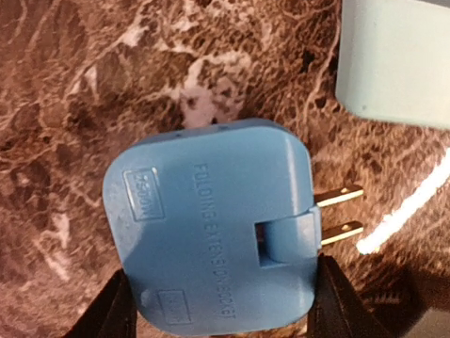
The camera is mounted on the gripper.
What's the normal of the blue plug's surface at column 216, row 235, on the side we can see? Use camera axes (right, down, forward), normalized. (-0.01, 0.27, -0.96)
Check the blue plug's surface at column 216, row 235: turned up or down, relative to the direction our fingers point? up
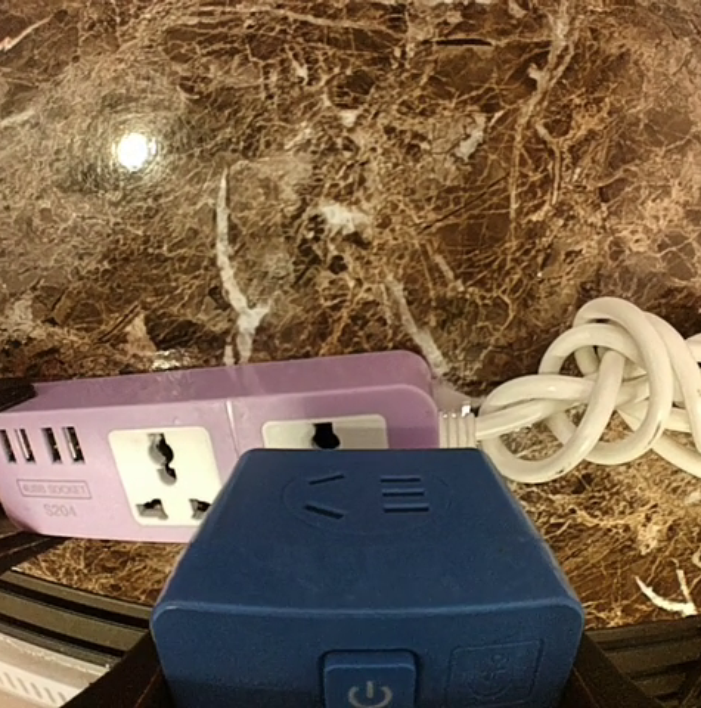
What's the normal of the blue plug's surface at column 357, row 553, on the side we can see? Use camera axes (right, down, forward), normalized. (-0.01, -0.98, -0.21)
